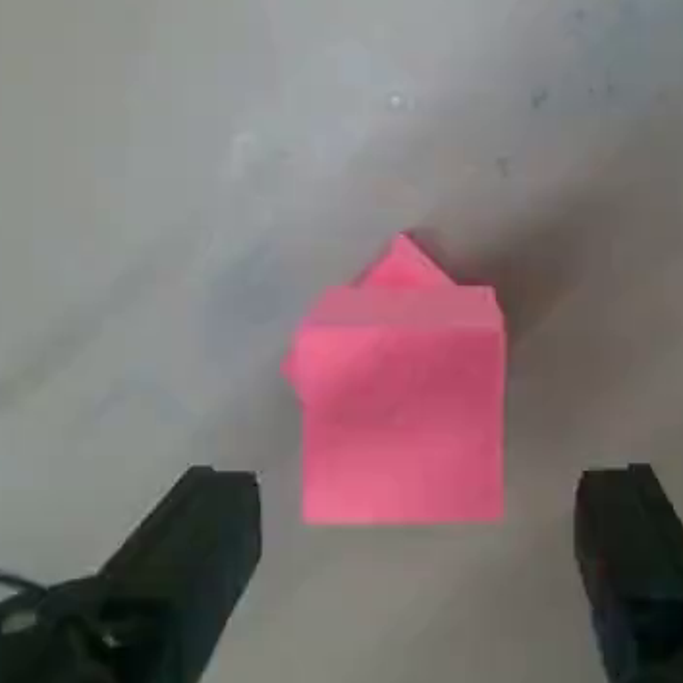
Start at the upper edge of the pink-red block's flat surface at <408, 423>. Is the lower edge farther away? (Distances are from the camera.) yep
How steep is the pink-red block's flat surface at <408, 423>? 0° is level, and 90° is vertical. 1 degree
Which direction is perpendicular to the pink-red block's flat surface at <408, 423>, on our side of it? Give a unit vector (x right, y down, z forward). [-0.13, 0.26, -0.96]
